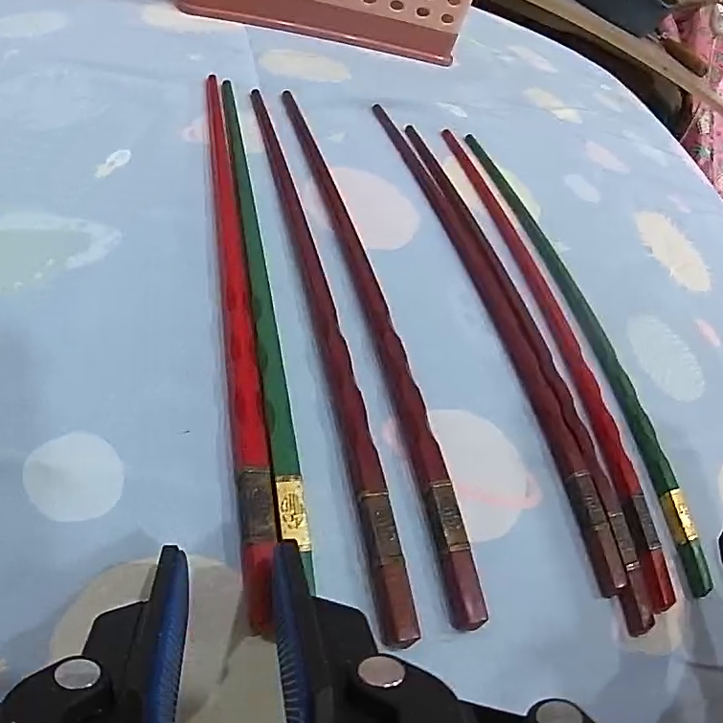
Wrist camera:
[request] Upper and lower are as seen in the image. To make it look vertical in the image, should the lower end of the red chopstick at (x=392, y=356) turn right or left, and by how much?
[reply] turn it 19° left
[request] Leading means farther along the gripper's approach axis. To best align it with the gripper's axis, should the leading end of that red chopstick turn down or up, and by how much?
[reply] turn it 44° down
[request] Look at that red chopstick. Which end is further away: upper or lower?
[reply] upper
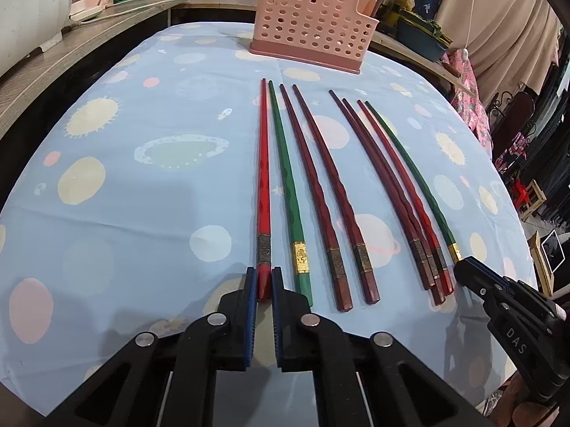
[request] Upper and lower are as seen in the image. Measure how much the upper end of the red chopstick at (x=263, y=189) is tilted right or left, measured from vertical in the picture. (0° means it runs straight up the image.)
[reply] 0°
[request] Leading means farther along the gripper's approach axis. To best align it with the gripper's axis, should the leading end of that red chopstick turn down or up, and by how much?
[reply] turn it 43° down
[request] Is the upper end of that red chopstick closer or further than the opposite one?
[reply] further
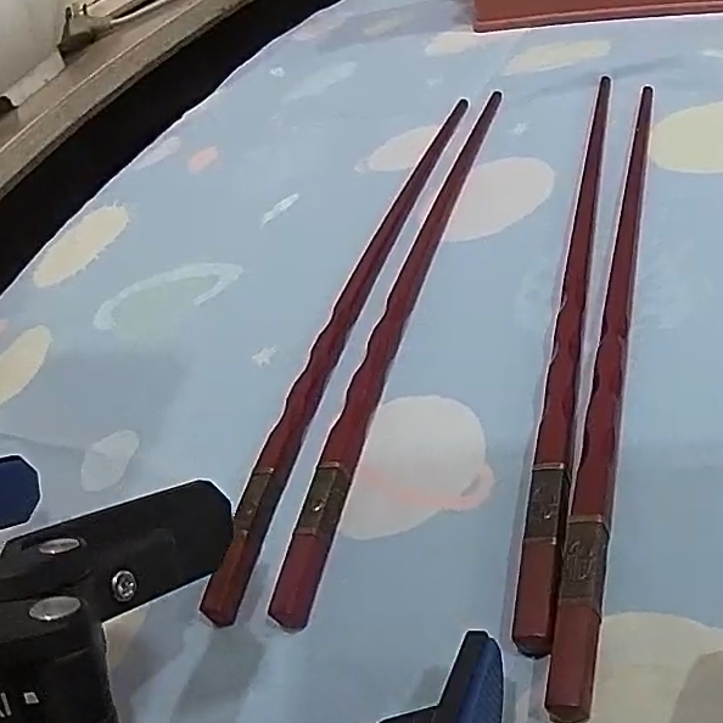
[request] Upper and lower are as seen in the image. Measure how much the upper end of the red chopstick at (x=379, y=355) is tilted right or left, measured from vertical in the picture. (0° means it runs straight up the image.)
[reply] 22° right
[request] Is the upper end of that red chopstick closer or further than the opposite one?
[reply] further
